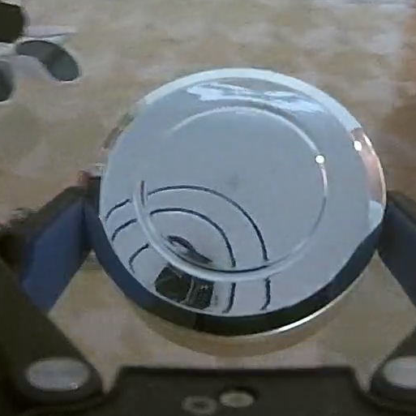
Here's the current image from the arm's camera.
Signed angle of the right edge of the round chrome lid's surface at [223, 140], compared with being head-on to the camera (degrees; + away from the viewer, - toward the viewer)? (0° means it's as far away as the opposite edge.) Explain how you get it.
Normal (right, down, forward): x=-0.05, y=-0.35, z=-0.93
Result: -2
